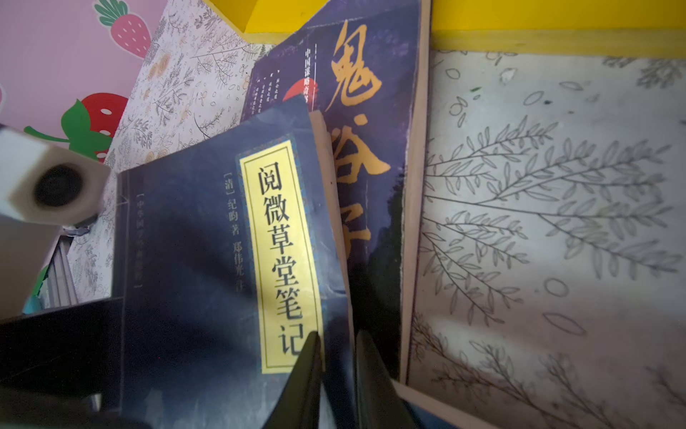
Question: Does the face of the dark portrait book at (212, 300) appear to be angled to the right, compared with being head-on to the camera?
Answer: No

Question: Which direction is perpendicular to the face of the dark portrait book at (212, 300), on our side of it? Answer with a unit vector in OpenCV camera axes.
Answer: x=-0.32, y=-0.09, z=-0.94

